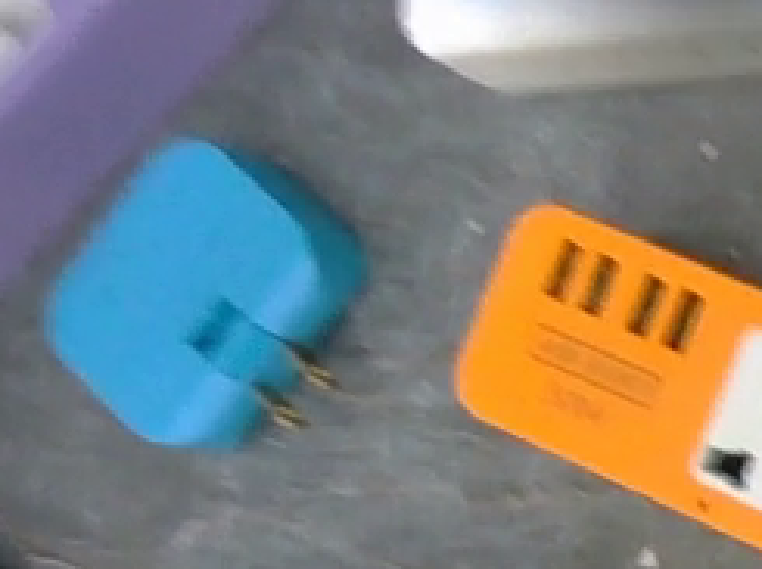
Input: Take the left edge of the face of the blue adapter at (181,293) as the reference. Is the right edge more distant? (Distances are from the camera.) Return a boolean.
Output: False
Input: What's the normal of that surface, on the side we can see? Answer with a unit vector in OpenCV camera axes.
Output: [-0.68, -0.18, -0.71]
